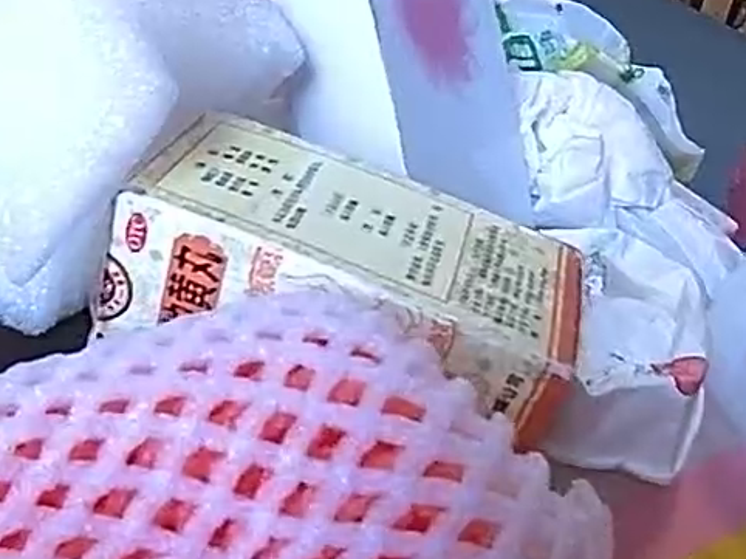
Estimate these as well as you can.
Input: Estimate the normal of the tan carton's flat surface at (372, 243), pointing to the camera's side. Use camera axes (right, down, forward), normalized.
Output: x=0.30, y=-0.79, z=-0.53
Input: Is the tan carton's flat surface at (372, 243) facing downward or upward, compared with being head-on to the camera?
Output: up
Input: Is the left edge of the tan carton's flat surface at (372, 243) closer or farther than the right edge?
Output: closer
